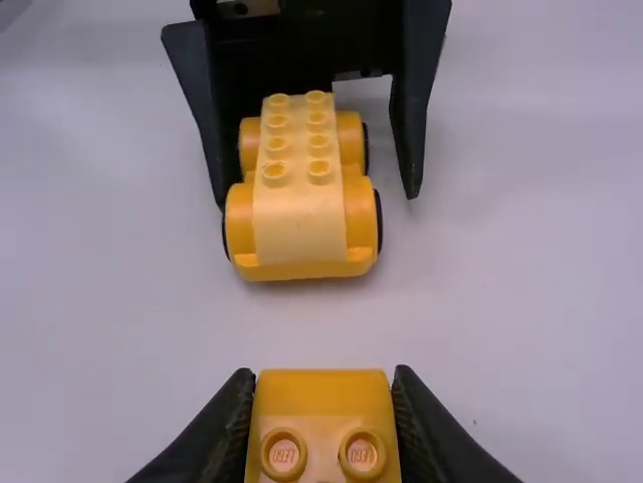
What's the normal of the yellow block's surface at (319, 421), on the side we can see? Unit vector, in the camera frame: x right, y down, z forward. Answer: [-0.02, -0.71, -0.70]
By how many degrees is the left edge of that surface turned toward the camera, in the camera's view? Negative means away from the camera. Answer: -1
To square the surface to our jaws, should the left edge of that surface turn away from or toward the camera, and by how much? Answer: 0°
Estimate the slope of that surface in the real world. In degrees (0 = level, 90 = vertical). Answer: 5°
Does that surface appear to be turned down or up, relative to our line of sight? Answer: up
